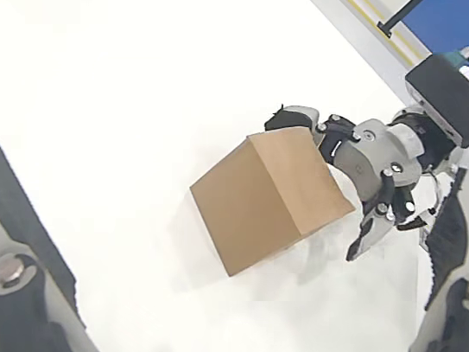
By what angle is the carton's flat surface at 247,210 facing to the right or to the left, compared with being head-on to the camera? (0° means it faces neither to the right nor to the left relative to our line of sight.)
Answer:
42° left.
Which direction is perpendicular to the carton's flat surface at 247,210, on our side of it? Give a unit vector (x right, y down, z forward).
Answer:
(-0.67, 0.18, -0.72)
